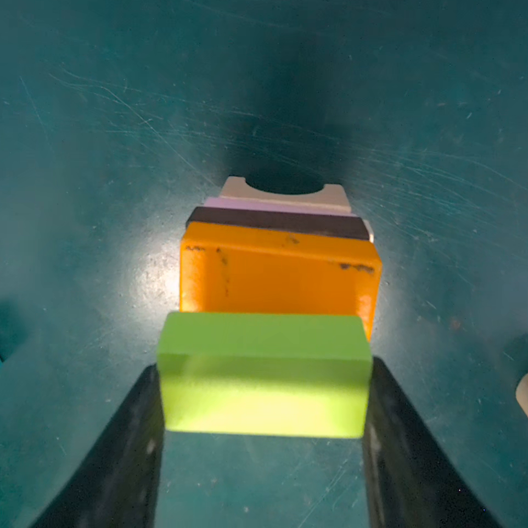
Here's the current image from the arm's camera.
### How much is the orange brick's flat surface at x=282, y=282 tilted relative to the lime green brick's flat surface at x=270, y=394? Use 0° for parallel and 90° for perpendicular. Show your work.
Normal (right, down, forward): [-0.07, 0.47, -0.88]
Other normal: [-0.01, 0.47, -0.88]
Result: 3°

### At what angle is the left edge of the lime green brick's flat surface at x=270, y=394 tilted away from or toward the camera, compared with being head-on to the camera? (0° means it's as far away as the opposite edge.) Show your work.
Normal (right, down, forward): [-0.01, 0.47, -0.88]
Result: 0°

